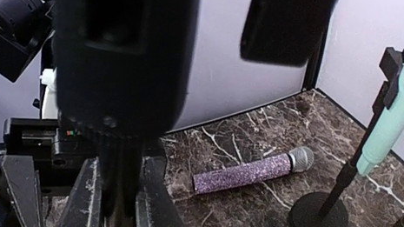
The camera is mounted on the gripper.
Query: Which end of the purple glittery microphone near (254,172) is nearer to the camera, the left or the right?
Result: Left.
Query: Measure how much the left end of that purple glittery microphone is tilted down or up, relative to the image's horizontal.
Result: 14° down.
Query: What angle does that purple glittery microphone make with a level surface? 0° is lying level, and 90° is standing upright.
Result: 4°.
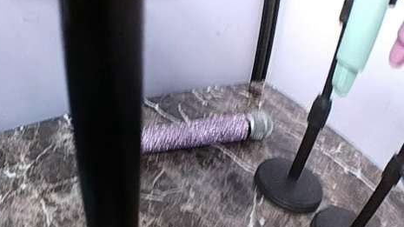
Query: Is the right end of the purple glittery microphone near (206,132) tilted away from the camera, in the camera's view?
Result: Yes.
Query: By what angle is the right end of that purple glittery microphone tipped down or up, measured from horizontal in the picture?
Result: 8° up.
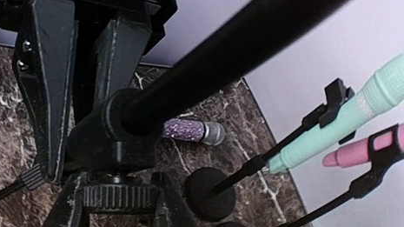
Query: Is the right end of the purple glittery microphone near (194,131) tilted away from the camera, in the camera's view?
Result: Yes.
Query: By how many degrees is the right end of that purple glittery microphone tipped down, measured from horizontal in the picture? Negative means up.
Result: 9
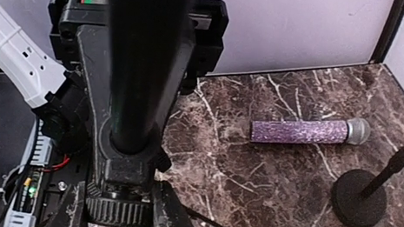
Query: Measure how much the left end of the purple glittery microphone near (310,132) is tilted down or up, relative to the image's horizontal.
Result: 0°.
